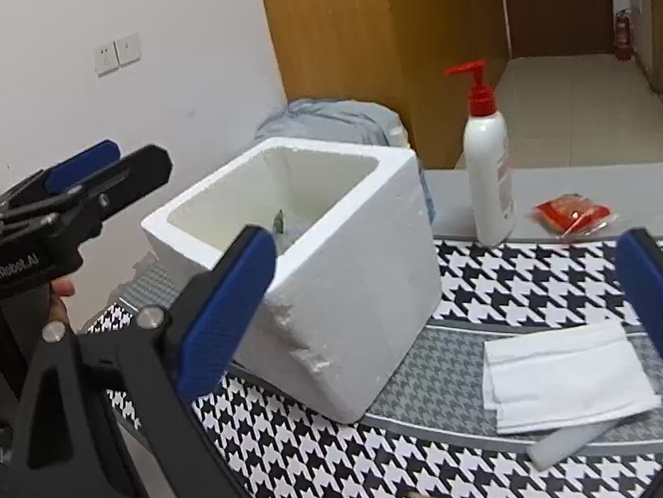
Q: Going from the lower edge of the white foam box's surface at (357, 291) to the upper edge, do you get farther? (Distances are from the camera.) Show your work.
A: Normal (right, down, forward): [0.75, 0.20, -0.63]
Result: no
